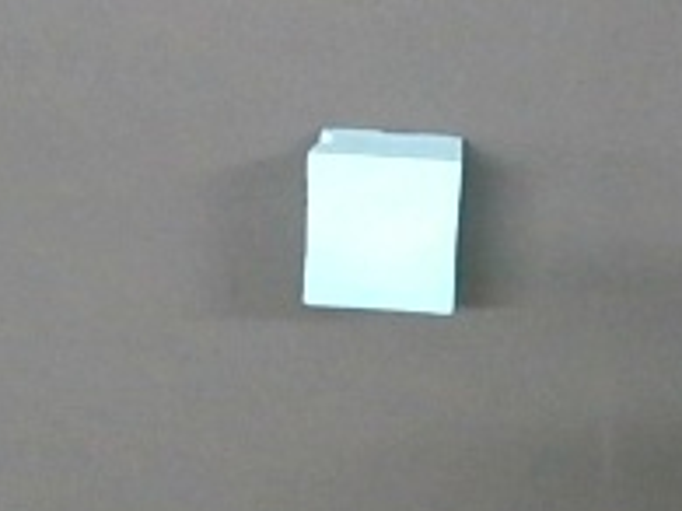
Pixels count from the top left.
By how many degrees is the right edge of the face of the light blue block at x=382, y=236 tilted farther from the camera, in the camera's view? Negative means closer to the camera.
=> -6
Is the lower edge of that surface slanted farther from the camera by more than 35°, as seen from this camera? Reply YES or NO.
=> NO
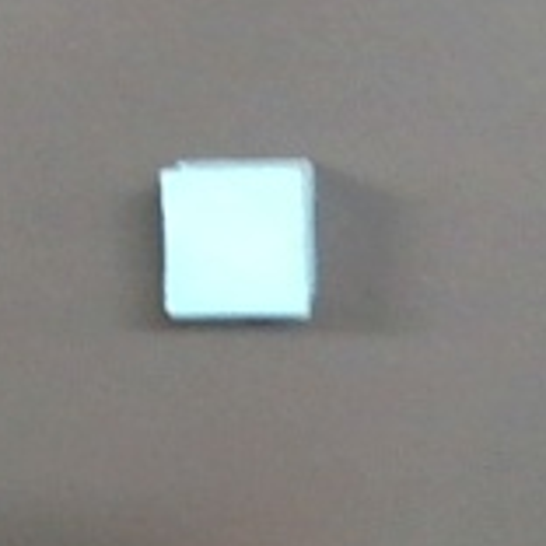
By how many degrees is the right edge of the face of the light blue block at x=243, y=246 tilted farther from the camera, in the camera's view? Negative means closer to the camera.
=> -6
